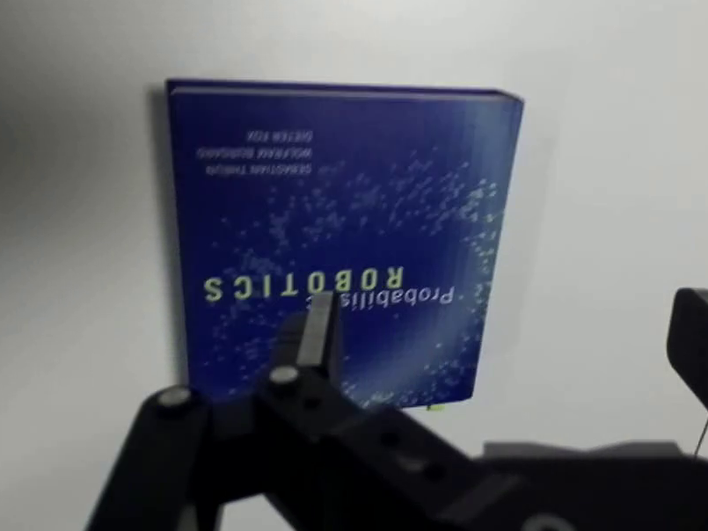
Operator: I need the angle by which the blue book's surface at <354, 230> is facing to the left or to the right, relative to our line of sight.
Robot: Right by 15 deg.
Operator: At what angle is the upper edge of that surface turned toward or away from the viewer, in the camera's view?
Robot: Toward by 25 deg.
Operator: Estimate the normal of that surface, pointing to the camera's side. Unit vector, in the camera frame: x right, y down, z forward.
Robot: (0.24, 0.46, -0.86)
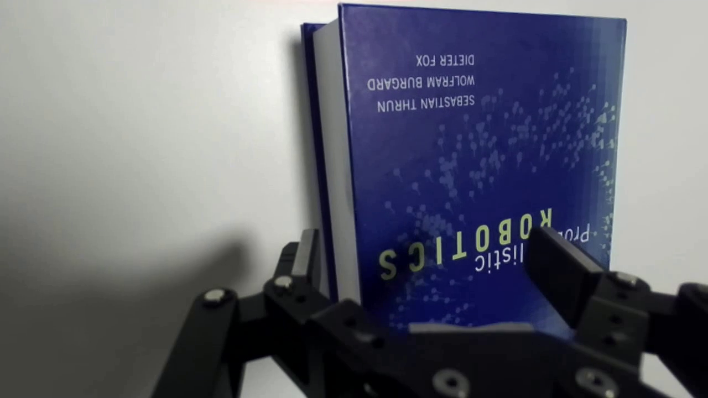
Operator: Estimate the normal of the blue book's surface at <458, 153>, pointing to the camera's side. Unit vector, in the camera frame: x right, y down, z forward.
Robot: (0.45, 0.16, -0.88)
